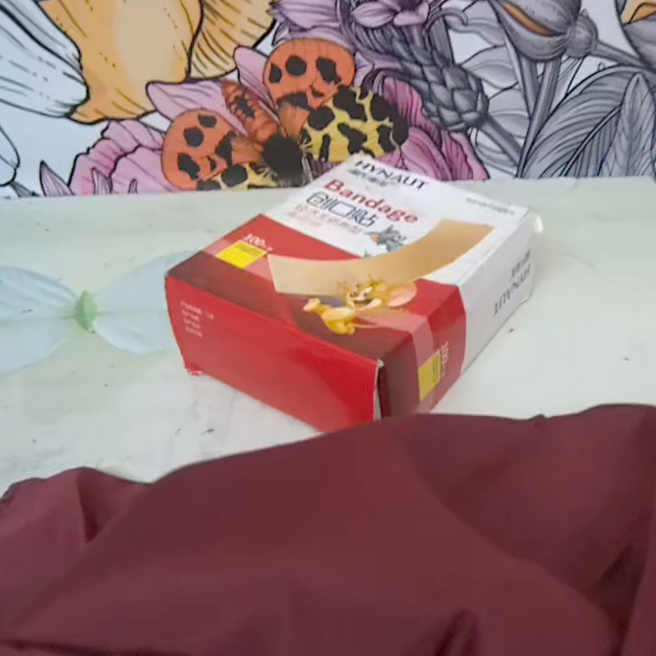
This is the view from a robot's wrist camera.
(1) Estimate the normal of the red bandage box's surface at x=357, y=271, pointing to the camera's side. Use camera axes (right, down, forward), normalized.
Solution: (-0.08, -0.81, -0.58)
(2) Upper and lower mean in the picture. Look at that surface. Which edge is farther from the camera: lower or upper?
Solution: upper
